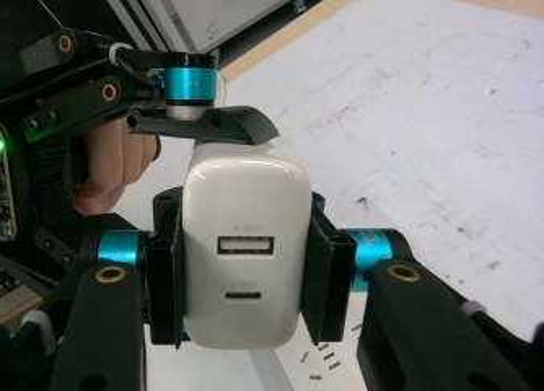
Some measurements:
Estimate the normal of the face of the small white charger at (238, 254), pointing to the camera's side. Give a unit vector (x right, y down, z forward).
(0.18, 0.25, -0.95)
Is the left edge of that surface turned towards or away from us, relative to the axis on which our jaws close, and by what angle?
1° away from us.
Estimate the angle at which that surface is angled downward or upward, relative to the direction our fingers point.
4° upward.
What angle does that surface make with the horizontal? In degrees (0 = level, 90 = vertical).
60°.
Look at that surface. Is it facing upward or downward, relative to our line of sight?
Downward.
